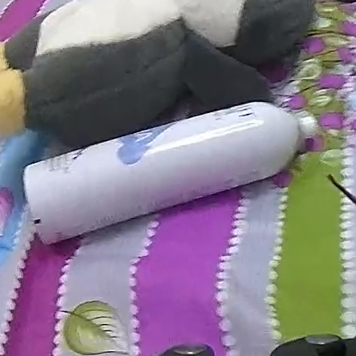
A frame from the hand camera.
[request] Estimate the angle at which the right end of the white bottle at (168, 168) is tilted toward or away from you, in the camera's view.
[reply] 8 degrees away from me
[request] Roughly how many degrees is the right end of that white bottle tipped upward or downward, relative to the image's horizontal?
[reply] 17 degrees upward
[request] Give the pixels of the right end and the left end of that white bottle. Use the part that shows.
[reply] (312, 126) and (28, 213)
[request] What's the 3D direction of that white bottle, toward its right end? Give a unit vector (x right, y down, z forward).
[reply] [0.95, -0.28, 0.13]
